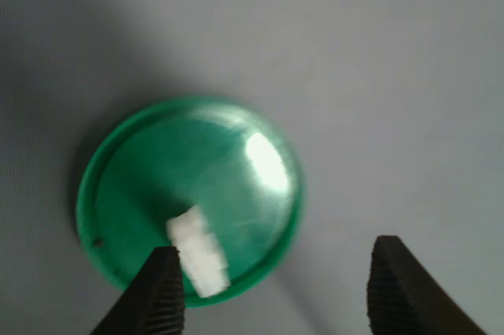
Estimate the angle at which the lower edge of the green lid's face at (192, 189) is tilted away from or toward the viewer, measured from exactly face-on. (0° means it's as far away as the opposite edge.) 23° away
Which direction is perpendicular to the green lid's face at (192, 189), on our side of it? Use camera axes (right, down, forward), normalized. x=0.21, y=0.35, z=-0.91
